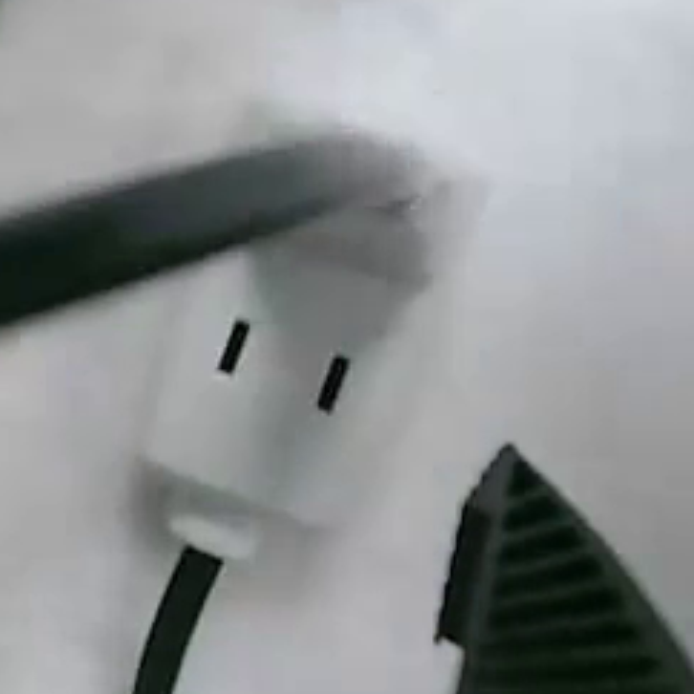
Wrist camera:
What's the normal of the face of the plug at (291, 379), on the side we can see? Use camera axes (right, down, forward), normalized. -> (0.09, 0.13, -0.99)
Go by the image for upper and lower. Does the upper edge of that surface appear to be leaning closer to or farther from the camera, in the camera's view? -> Closer to the camera
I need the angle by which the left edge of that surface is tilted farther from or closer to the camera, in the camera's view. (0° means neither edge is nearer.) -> Closer to the camera by 3 degrees
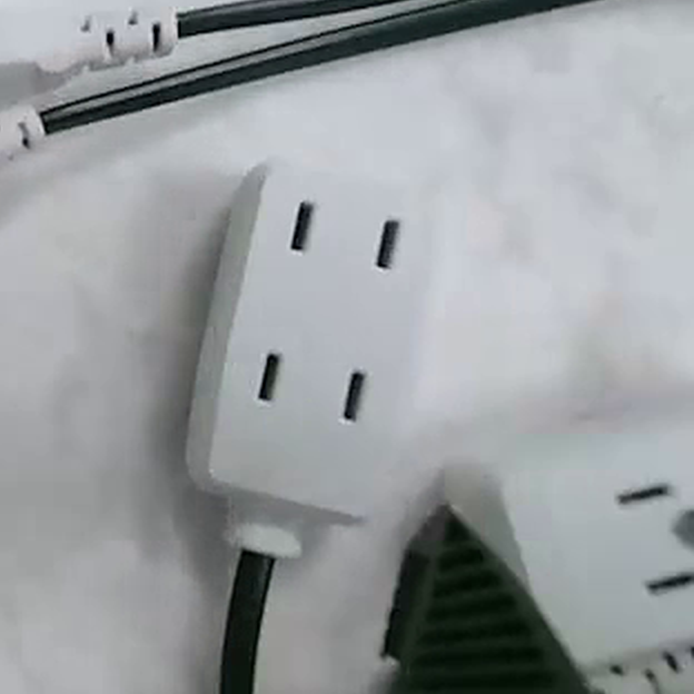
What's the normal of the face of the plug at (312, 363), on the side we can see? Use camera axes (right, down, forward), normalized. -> (0.23, -0.01, -0.97)
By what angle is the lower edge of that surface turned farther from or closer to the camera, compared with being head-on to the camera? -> 0 degrees
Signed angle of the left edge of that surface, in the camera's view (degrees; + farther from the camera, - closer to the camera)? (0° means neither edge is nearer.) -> -12
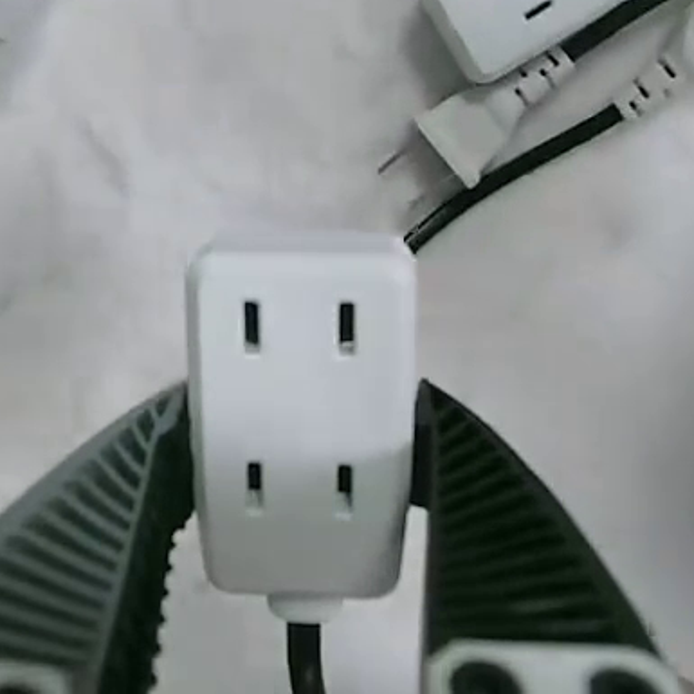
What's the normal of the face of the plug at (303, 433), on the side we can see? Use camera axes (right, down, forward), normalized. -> (0.04, 0.33, -0.94)
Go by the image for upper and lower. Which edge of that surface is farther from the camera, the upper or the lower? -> The lower edge
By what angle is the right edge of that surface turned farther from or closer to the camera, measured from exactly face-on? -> 0 degrees
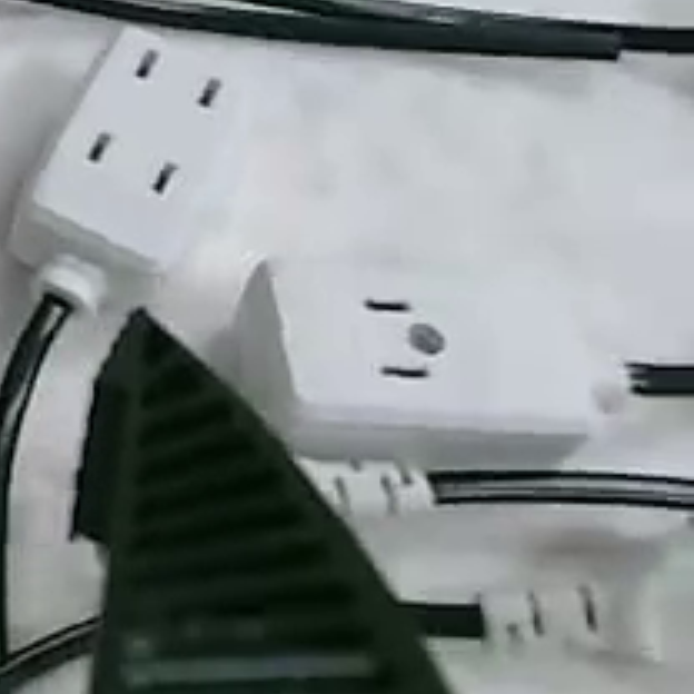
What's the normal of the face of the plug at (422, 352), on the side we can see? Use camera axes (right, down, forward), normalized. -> (0.33, -0.50, -0.80)
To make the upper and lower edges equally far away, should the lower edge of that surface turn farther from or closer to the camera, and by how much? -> Turn it farther from the camera by 33 degrees
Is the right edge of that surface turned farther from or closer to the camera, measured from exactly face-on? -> Farther from the camera
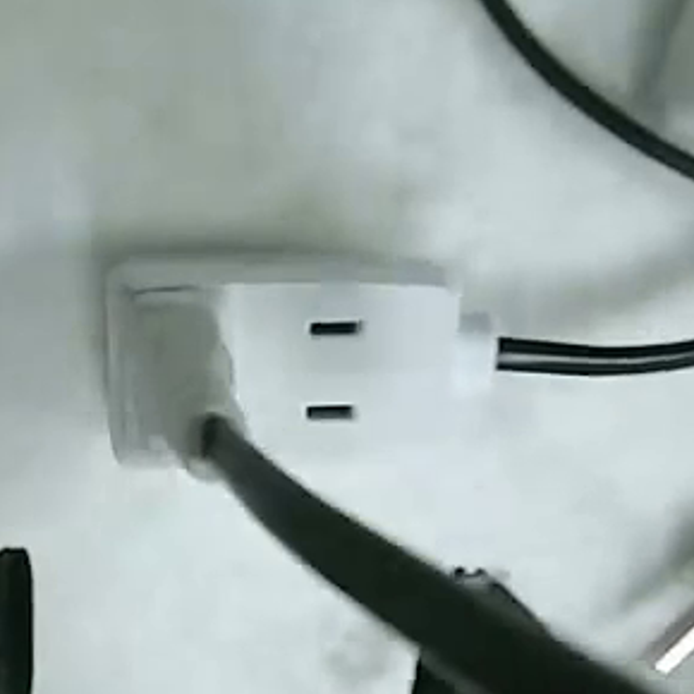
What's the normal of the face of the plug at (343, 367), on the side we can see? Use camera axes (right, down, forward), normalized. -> (0.24, 0.27, -0.93)
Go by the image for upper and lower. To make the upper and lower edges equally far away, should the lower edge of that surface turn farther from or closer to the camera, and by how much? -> Turn it closer to the camera by 17 degrees
